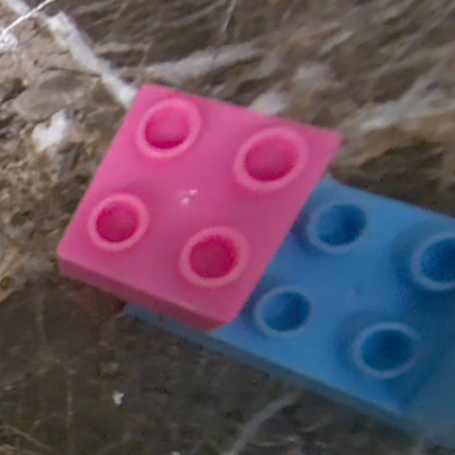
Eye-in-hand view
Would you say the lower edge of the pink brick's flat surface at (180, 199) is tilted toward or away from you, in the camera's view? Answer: toward
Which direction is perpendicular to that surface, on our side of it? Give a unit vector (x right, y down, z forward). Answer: (0.16, -0.21, -0.97)
